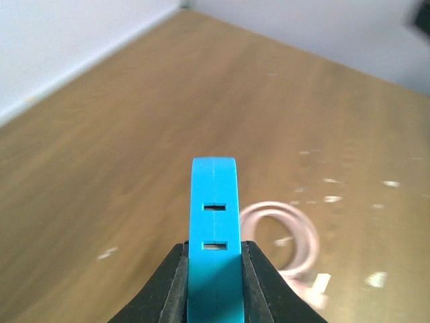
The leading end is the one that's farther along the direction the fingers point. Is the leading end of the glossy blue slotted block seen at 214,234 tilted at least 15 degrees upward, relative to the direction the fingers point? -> yes
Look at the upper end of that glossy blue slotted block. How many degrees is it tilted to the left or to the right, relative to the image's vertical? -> 1 degree left
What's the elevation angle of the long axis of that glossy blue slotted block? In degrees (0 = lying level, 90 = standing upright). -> 9 degrees
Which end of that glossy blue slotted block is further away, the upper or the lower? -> upper
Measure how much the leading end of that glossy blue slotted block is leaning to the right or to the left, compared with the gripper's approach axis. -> 0 degrees
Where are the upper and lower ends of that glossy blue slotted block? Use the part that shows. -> 213,157 and 215,322
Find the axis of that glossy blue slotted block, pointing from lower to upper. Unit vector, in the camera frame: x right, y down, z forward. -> (-0.02, -0.87, 0.49)
